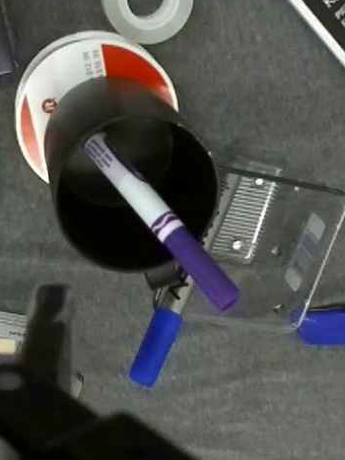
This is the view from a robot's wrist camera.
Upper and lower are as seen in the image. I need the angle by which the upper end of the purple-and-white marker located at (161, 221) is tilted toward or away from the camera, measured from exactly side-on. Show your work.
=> Ends: upper (88, 138); lower (234, 304)
Axis, lower to upper (right, down, forward): (-0.62, -0.70, 0.35)
Result: Away from the camera by 22 degrees.
